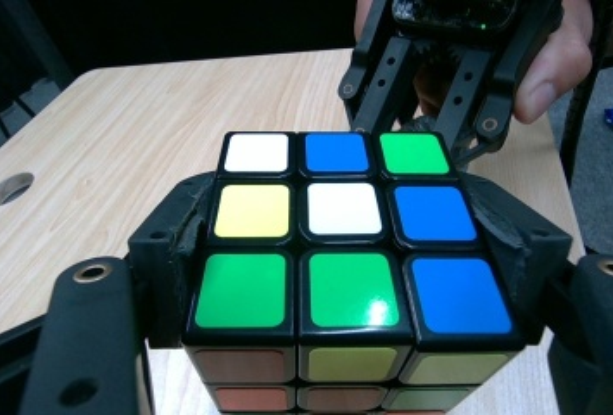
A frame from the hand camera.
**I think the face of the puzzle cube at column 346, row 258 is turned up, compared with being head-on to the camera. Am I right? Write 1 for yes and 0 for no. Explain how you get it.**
Normal (right, down, forward): x=0.00, y=-0.64, z=-0.77
Result: 1

